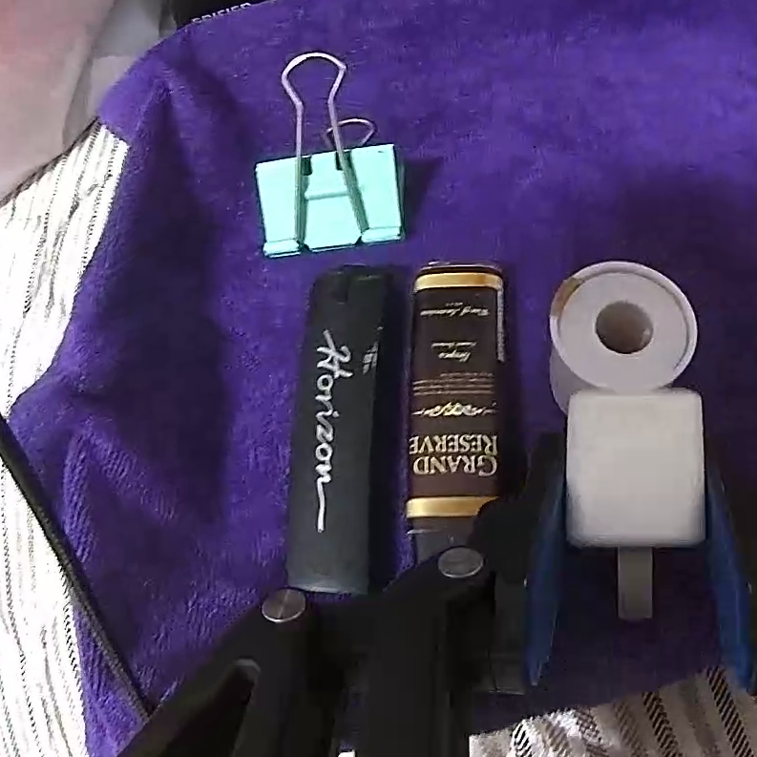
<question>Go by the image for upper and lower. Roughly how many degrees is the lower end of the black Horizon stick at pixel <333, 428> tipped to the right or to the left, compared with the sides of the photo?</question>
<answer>to the left by 6 deg</answer>
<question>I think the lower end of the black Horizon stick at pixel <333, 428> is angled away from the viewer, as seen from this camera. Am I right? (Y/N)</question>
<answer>N</answer>
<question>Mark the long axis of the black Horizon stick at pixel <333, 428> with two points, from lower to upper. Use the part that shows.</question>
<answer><324, 593> and <358, 264></answer>
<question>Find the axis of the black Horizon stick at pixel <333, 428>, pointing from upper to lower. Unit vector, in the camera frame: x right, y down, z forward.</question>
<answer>(-0.12, 0.93, -0.34)</answer>
